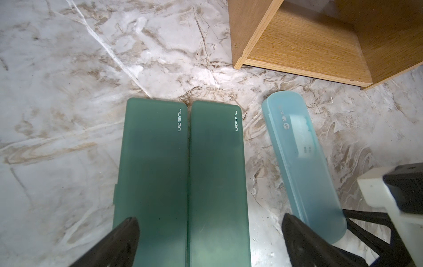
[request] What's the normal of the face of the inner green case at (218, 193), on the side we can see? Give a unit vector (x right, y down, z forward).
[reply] [0.27, -0.27, -0.92]
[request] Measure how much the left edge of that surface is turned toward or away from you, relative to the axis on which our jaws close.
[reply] toward me by 16°
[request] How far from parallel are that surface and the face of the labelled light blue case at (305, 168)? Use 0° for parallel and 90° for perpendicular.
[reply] 1°
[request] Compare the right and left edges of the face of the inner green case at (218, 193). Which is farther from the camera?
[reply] the right edge
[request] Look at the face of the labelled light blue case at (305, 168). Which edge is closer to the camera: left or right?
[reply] the left edge
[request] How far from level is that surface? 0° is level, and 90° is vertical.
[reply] 1°
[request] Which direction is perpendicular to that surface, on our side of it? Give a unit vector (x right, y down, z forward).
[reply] [0.25, -0.28, -0.93]
